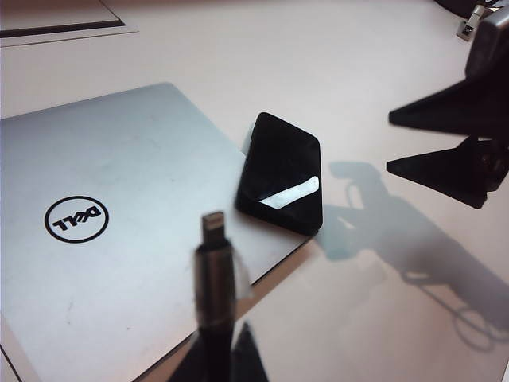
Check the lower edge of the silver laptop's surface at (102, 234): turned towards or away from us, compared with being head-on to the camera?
Towards

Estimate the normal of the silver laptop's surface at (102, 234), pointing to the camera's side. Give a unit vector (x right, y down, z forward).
(0.31, -0.63, -0.71)

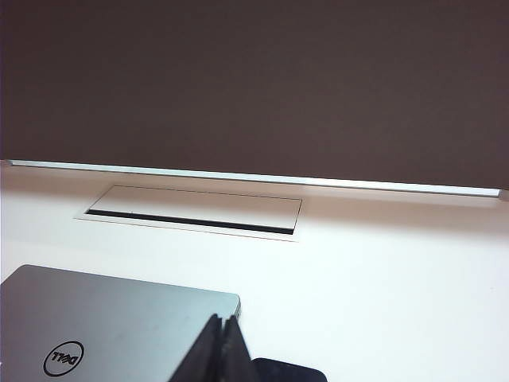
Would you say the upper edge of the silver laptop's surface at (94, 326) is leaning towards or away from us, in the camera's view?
Away

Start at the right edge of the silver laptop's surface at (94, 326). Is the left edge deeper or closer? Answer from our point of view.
Deeper

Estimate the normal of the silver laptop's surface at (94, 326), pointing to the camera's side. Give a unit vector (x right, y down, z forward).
(-0.08, -0.84, -0.54)

